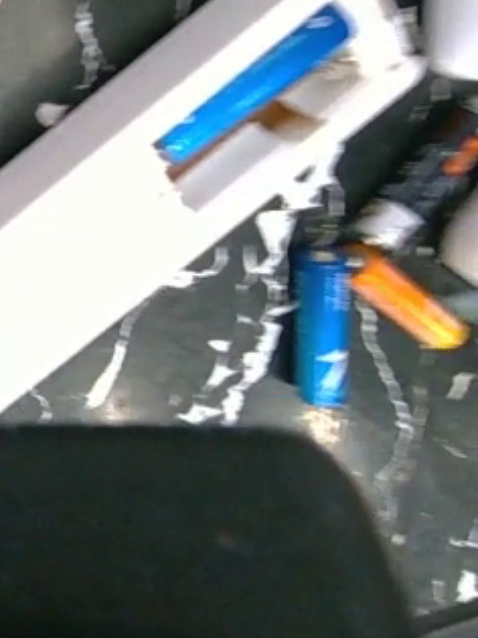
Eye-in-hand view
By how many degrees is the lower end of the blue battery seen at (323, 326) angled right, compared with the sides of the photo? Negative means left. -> -2
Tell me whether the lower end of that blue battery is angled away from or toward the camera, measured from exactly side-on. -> Away
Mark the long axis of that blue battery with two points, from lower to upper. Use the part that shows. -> (320, 406) and (325, 248)
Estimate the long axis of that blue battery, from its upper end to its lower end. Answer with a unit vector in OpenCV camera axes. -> (-0.03, 0.86, 0.50)
